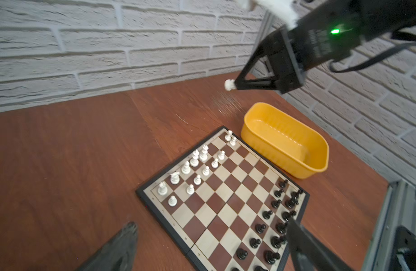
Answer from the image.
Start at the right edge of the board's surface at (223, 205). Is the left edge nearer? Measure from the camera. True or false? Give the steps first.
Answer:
Normal (right, down, forward): [0.20, -0.66, -0.73]
Result: true
